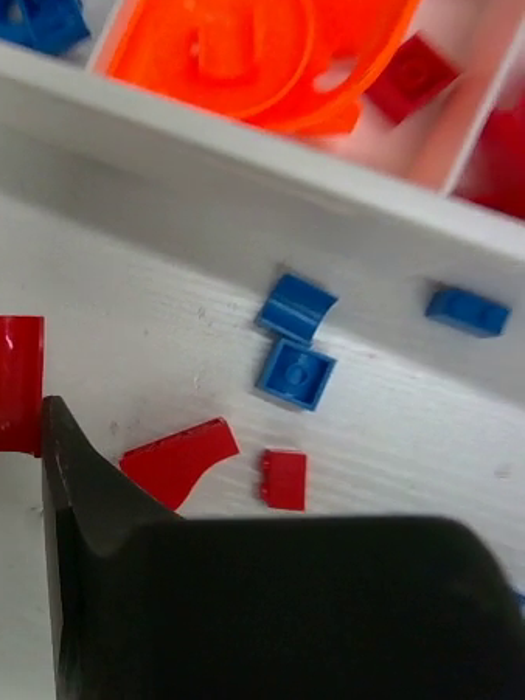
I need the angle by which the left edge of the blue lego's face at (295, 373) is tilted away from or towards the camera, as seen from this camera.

9 degrees towards

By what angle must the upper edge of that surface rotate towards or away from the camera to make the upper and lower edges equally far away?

0 degrees

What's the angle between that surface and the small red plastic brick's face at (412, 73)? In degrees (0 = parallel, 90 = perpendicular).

4 degrees

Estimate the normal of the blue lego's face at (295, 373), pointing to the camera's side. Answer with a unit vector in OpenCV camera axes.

x=0.11, y=-0.03, z=-0.99

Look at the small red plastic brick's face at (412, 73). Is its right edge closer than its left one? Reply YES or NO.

NO

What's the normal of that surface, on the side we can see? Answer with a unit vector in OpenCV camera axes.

x=0.13, y=0.04, z=-0.99

